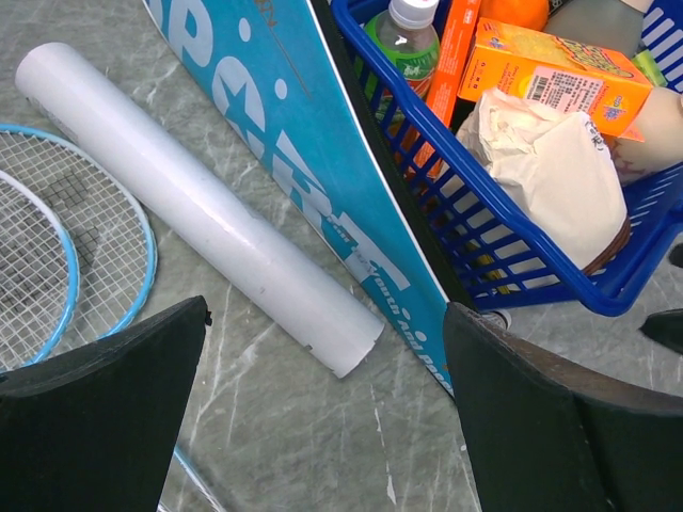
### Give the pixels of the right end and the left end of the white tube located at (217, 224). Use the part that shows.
(368, 352) and (23, 59)

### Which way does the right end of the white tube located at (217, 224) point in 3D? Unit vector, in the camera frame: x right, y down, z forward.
x=0.76, y=0.65, z=0.00

